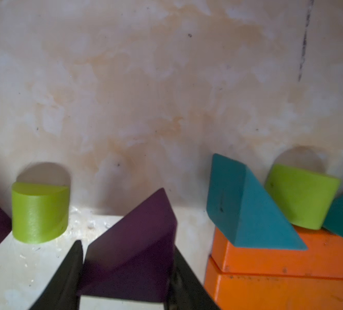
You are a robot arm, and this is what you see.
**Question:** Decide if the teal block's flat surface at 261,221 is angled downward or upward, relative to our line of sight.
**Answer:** down

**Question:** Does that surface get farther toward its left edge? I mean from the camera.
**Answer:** no

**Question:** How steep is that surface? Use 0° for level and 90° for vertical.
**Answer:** 2°

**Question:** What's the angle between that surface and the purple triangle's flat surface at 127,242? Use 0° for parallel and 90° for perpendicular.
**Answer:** 80°

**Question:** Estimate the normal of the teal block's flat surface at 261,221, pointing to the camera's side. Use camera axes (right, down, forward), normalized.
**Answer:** x=0.33, y=0.15, z=-0.93

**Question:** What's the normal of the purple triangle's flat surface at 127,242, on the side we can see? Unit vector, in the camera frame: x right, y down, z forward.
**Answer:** x=-0.47, y=-0.75, z=-0.47

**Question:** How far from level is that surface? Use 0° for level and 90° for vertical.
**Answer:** 81°

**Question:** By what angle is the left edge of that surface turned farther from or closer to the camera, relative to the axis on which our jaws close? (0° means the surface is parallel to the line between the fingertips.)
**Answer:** farther by 37°

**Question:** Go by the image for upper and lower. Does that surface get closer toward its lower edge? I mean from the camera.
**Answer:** yes

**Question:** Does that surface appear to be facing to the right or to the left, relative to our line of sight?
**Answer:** left

